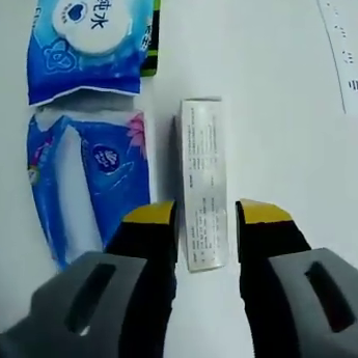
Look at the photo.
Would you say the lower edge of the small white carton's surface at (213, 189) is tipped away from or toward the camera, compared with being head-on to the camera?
Away.
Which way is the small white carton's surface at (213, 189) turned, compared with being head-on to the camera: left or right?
Right.
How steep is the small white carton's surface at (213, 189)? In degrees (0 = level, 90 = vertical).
5 degrees.
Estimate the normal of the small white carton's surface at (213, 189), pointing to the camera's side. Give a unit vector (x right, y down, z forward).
x=0.21, y=0.13, z=-0.97
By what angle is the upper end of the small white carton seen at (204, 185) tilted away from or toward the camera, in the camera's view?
12 degrees toward.
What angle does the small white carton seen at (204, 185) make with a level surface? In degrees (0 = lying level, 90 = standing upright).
0 degrees.
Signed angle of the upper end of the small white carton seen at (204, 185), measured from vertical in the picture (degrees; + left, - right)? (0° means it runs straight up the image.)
3
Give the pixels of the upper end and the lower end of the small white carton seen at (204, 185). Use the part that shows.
(200, 98) and (208, 271)
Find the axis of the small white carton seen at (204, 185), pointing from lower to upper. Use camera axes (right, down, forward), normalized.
x=-0.04, y=-0.99, z=-0.15
